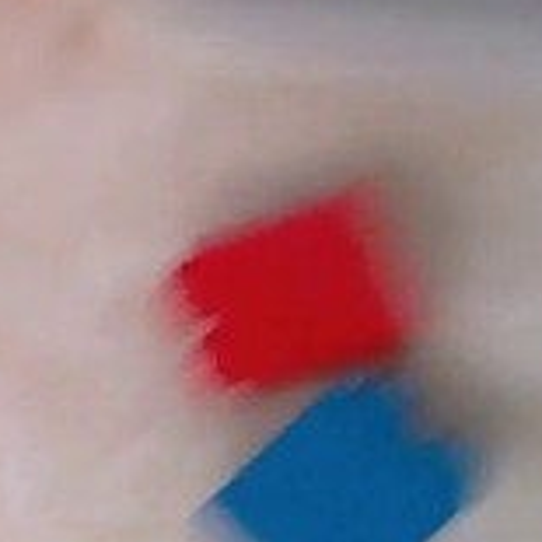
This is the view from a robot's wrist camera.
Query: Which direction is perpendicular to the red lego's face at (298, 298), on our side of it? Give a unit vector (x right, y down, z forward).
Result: x=-0.10, y=-0.21, z=-0.97
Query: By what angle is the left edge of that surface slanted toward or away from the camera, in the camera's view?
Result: 5° away.
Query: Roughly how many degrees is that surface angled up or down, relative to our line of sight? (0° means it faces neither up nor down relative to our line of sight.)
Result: 11° up.
